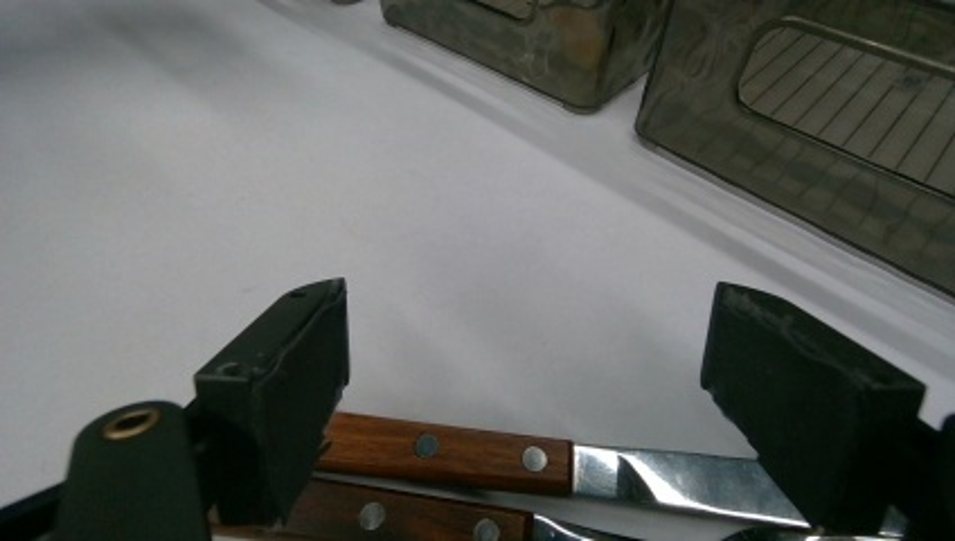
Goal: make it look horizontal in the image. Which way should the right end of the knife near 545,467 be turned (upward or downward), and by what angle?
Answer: turn it 7 degrees up
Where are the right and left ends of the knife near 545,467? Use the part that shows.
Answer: 804,498 and 322,439
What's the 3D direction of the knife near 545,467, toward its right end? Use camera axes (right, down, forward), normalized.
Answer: x=0.99, y=0.11, z=-0.03
